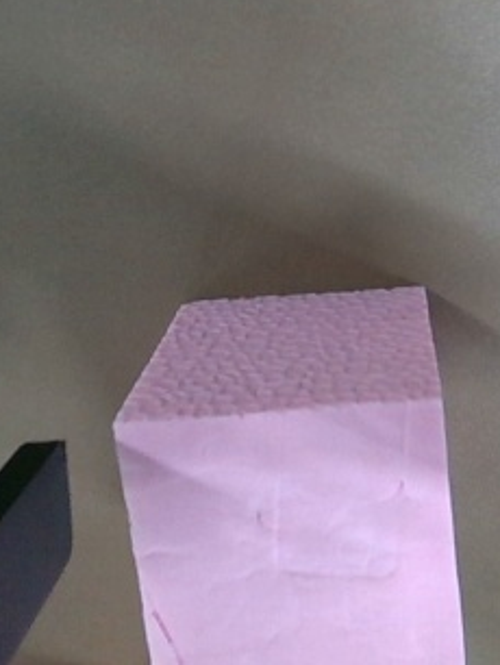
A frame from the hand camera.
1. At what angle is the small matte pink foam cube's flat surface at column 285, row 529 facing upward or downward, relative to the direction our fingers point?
2 degrees down
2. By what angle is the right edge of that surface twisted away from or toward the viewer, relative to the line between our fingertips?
1 degree toward
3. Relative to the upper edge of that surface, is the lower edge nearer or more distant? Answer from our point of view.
More distant
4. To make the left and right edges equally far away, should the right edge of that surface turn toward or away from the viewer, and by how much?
Turn it 6 degrees away from the viewer
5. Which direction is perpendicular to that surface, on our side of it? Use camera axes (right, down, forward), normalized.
(-0.14, 0.36, -0.92)
